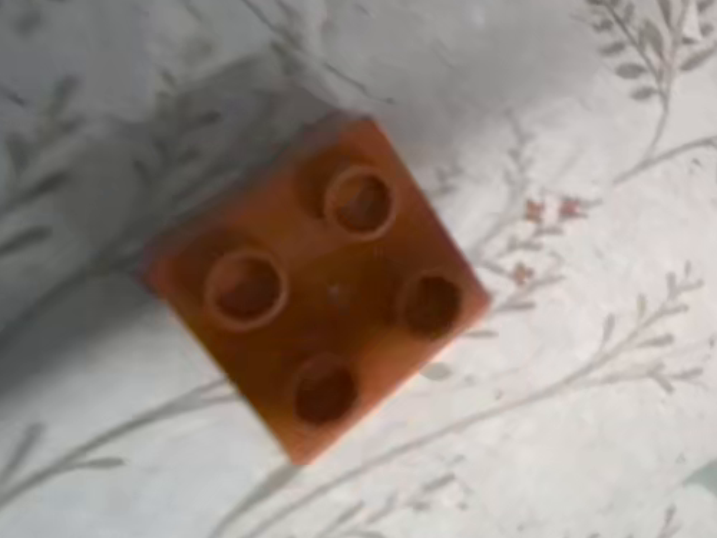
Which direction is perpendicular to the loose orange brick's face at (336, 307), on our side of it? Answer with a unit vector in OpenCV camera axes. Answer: x=0.06, y=0.03, z=-1.00
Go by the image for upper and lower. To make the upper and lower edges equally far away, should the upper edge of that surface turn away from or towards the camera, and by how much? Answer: Turn it away from the camera by 3 deg.
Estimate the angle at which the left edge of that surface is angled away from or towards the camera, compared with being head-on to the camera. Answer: Towards the camera by 2 deg.
